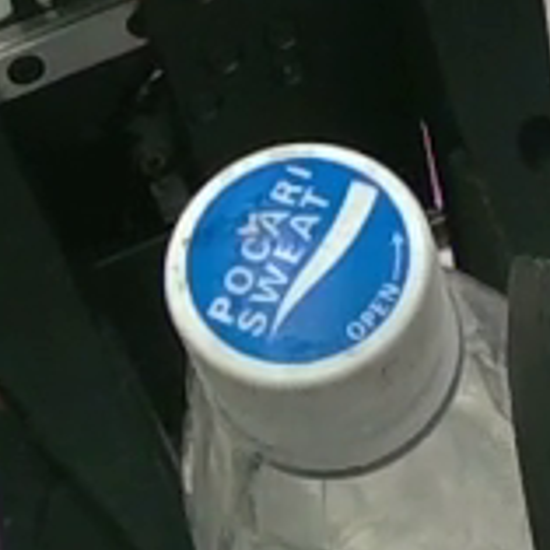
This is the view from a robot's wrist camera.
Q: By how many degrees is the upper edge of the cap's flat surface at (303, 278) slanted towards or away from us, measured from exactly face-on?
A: away by 17°
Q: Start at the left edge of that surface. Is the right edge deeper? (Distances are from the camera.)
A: no
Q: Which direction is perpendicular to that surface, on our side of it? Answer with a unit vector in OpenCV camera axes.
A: [-0.20, -0.29, -0.94]
